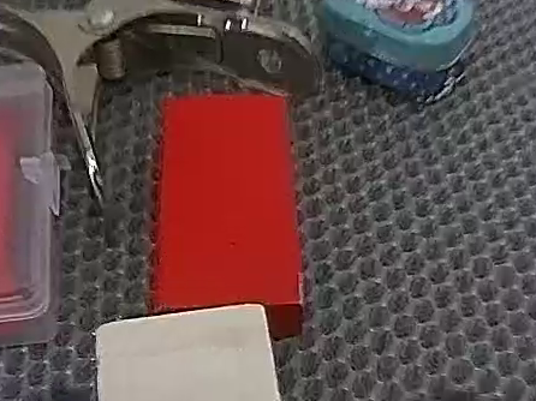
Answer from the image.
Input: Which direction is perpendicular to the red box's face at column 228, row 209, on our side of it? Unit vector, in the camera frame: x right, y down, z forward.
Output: [0.04, -0.62, -0.79]
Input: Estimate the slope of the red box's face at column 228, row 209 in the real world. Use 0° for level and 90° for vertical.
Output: 3 degrees
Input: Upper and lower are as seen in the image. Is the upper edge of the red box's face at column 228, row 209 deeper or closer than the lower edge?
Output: deeper
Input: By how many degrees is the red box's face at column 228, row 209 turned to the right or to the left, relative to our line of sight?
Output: 0 degrees
